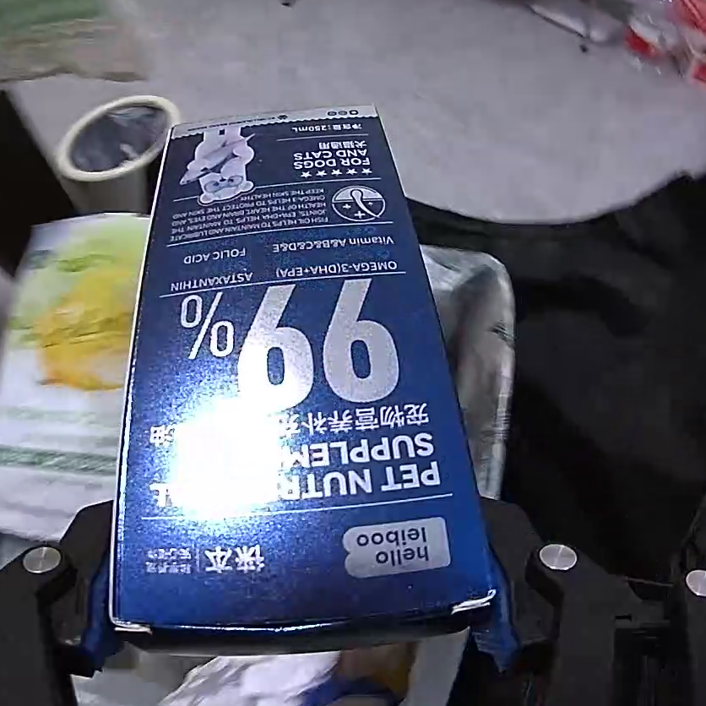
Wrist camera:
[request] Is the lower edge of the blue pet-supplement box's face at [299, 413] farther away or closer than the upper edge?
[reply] Closer.
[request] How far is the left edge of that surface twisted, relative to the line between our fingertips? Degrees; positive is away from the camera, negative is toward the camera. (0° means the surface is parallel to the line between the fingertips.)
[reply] 3
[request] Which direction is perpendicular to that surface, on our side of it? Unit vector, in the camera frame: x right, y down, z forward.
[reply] x=0.02, y=-0.56, z=-0.83
